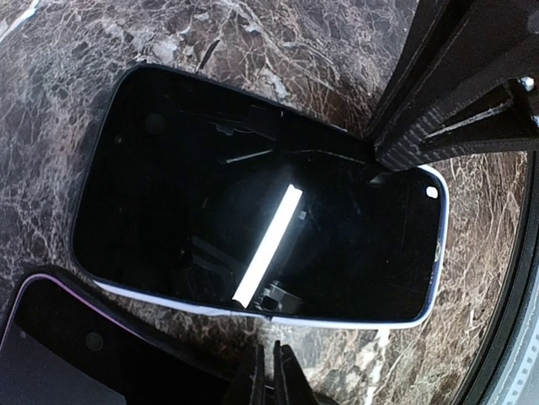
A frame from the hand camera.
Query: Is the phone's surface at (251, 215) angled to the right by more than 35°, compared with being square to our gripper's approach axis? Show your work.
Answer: Normal (right, down, forward): x=0.23, y=-0.08, z=-0.97
Fingers: x=-0.02, y=-0.40, z=0.92
Result: No
